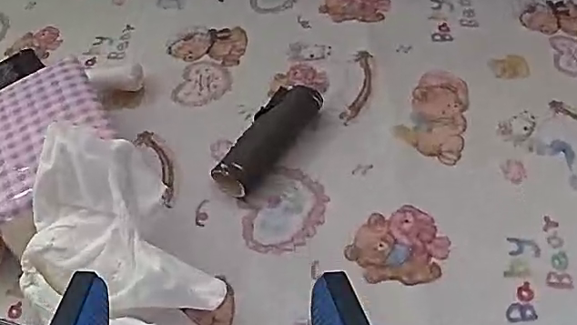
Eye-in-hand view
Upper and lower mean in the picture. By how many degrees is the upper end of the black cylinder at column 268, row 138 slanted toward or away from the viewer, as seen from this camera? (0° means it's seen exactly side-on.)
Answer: away by 27°
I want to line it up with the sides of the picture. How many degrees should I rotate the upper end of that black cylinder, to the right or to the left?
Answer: turn it left by 39°
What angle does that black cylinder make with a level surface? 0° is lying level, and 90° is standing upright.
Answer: 4°
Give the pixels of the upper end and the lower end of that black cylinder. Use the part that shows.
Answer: column 311, row 85 and column 225, row 190
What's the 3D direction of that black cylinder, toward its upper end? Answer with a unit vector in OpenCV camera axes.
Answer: x=0.56, y=-0.71, z=0.43
